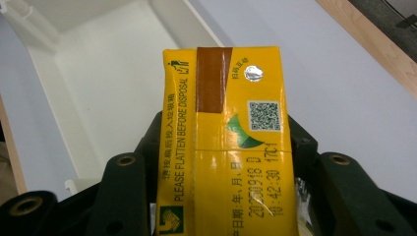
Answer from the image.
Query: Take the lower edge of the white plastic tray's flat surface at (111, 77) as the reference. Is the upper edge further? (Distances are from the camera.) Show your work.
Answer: Normal (right, down, forward): [-0.01, -0.33, -0.94]
Result: Yes
